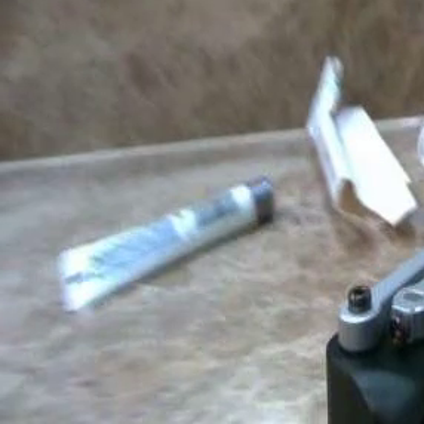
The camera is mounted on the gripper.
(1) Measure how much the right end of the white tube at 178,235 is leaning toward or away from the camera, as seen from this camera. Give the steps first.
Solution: Ends: right 272,191; left 61,289
Axis, left to right (right, down, forward): [0.94, -0.32, 0.09]
Result: 2 degrees away from the camera
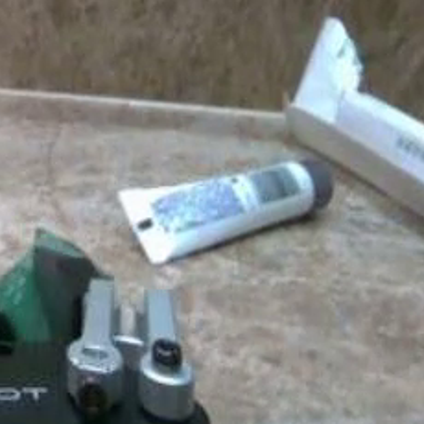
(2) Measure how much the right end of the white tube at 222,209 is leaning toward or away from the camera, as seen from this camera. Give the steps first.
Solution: Ends: right 332,179; left 125,235
Axis, left to right (right, down, forward): [0.78, -0.20, 0.60]
Result: 39 degrees away from the camera
